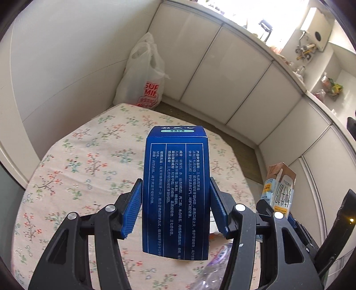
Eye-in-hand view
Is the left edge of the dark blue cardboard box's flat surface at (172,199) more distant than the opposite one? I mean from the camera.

yep

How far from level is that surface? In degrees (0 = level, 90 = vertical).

38°

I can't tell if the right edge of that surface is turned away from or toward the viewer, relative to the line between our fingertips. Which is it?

toward the viewer

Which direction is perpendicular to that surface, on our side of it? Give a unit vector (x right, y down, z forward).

x=-0.12, y=-0.36, z=-0.93

